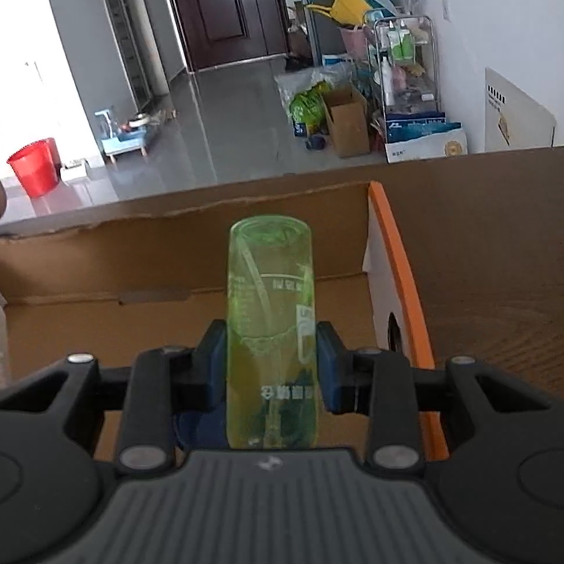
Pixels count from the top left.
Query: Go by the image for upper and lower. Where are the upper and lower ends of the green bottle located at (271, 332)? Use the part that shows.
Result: (269, 215) and (272, 449)
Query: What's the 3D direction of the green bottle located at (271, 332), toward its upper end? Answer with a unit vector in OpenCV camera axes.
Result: x=-0.02, y=-0.90, z=0.44
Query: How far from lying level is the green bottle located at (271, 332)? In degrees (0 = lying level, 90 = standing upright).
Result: 22°
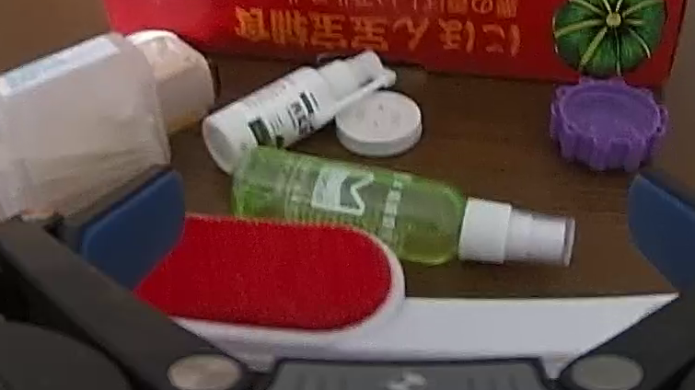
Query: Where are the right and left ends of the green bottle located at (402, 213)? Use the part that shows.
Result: (572, 249) and (234, 169)
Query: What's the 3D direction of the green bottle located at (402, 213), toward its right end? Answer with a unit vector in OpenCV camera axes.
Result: x=0.96, y=0.24, z=-0.16
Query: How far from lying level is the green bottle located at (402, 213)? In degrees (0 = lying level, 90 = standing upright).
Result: 6°
